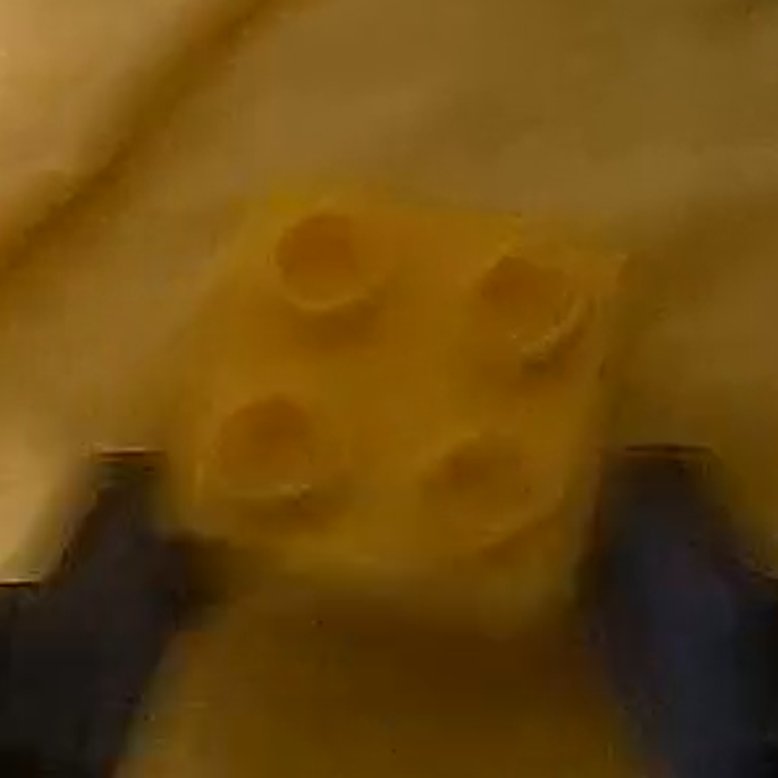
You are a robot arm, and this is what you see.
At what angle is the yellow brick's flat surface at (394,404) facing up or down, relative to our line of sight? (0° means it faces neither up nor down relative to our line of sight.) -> Up by 26 degrees.
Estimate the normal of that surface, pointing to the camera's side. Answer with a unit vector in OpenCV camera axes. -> (-0.03, -0.44, -0.90)
